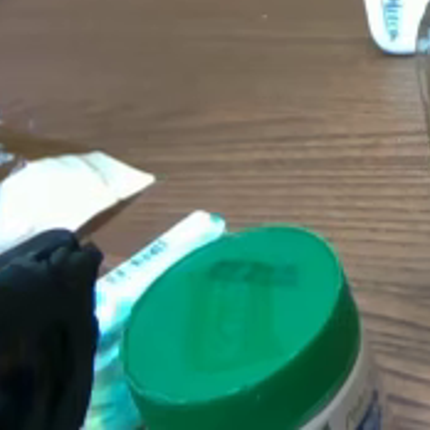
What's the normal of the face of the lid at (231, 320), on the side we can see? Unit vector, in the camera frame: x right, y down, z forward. (-0.31, -0.76, -0.58)
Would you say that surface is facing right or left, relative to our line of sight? left
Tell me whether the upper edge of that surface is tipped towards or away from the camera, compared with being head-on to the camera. away
